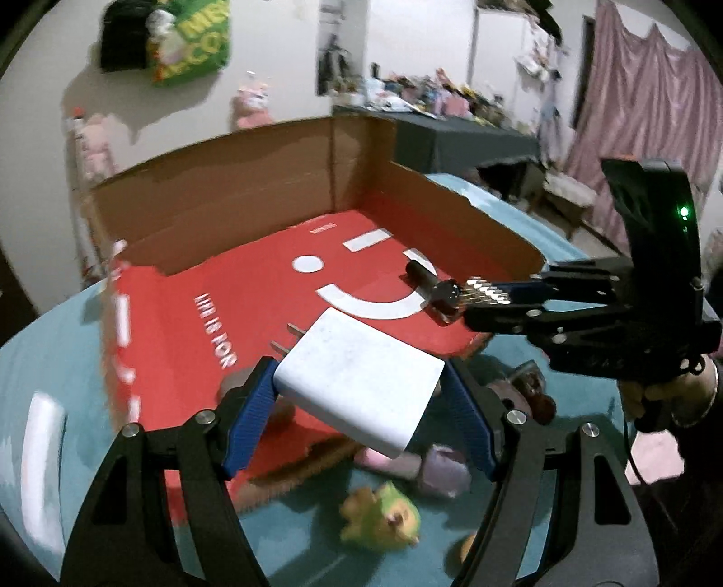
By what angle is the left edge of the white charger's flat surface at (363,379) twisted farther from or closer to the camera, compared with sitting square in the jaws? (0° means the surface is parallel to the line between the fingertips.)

4° closer to the camera

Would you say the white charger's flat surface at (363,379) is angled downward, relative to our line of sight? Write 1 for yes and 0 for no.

0

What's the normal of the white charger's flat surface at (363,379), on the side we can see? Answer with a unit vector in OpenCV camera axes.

x=0.09, y=-0.64, z=-0.77

